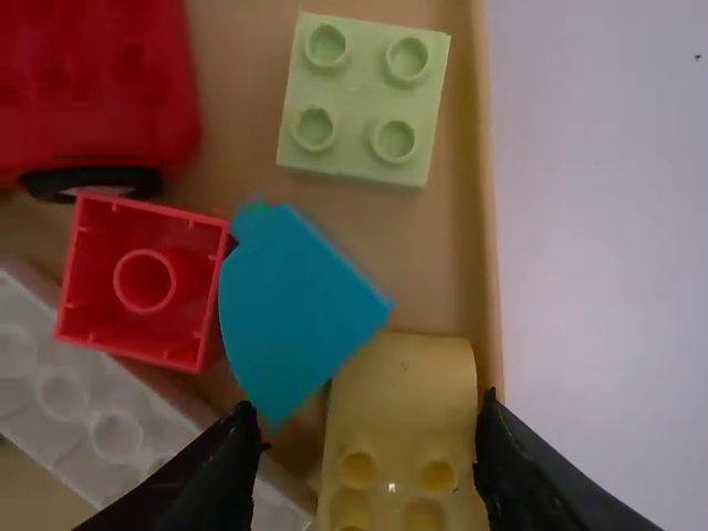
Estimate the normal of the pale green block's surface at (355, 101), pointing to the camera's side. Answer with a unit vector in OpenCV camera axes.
(-0.05, 0.05, -1.00)

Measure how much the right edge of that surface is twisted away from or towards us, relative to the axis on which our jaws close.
towards us by 2 degrees

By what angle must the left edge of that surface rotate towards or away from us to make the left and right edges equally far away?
turn it towards us by 3 degrees

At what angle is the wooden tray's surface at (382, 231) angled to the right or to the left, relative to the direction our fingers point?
to the left by 2 degrees

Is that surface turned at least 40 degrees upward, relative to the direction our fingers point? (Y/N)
N

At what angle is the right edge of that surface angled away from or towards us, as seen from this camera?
0 degrees

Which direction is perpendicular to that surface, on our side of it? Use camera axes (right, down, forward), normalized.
(-0.06, 0.06, -1.00)

